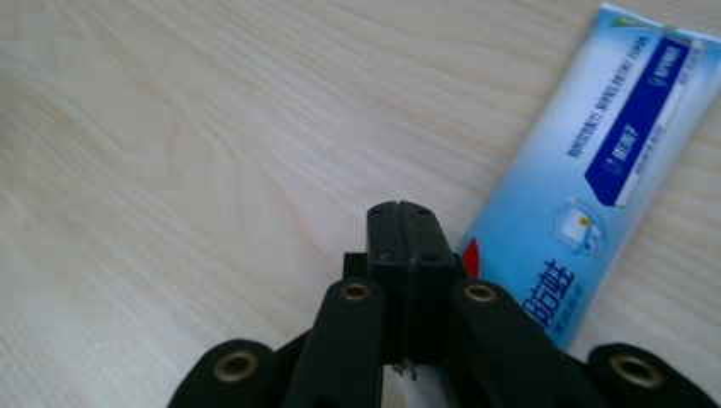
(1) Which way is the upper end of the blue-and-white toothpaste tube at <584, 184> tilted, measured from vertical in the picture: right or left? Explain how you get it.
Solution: Ends: upper <683, 14>; lower <507, 317>
Result: Right
